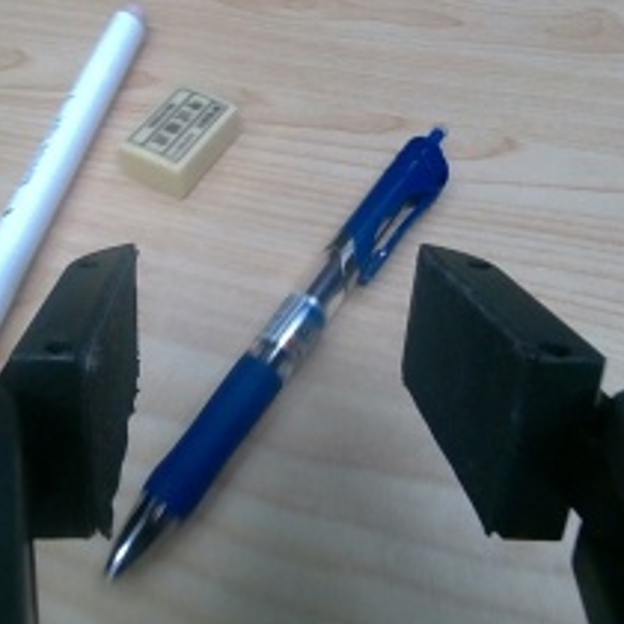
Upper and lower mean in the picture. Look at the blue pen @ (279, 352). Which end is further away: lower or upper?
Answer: The upper end
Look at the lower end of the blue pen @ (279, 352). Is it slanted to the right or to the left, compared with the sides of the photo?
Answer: To the left
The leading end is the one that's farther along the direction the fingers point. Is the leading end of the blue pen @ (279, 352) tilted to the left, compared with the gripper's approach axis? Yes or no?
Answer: No
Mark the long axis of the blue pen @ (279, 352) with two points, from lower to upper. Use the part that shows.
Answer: (107, 574) and (446, 134)
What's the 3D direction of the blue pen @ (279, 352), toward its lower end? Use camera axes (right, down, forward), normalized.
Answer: [-0.54, 0.71, -0.45]
